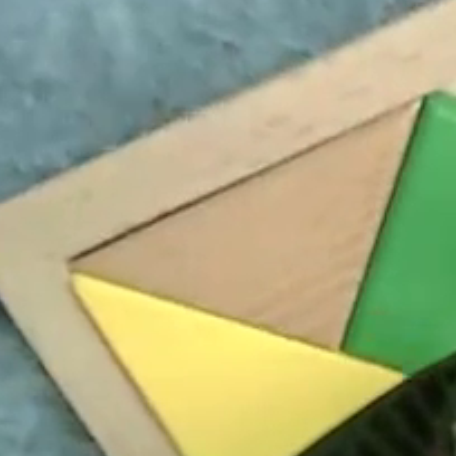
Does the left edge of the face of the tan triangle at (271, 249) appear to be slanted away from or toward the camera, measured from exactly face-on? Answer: Away.
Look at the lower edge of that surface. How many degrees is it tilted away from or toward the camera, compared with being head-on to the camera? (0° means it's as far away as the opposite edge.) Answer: Away by 19°.
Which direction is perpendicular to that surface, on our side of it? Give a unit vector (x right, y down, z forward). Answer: x=-0.26, y=0.30, z=-0.92
